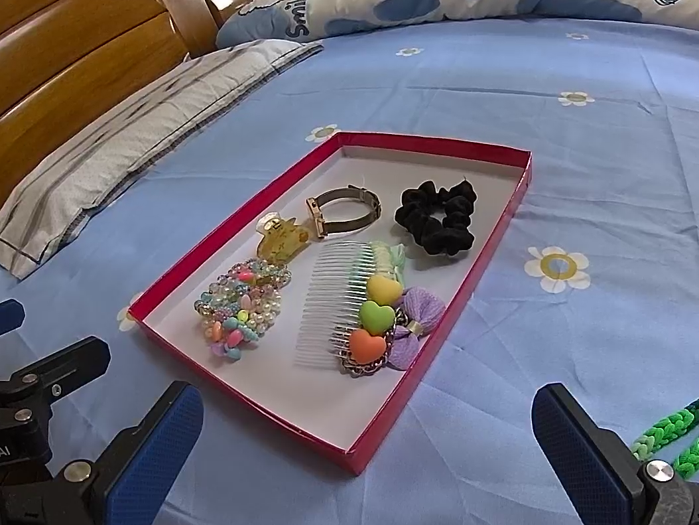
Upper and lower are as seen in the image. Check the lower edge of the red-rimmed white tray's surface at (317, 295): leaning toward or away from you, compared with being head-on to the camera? toward
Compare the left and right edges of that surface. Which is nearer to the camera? right
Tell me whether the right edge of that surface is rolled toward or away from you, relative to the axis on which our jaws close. toward
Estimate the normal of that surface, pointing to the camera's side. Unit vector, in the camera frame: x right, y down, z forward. x=-0.23, y=-0.73, z=-0.64
